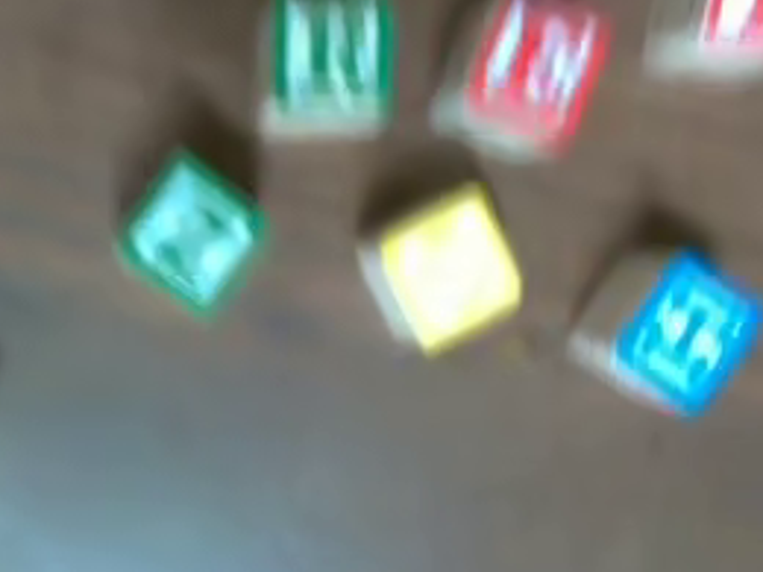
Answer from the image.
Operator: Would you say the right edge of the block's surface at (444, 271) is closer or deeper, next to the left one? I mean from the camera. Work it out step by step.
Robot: Normal (right, down, forward): (0.26, 0.10, -0.96)
Result: Deeper.
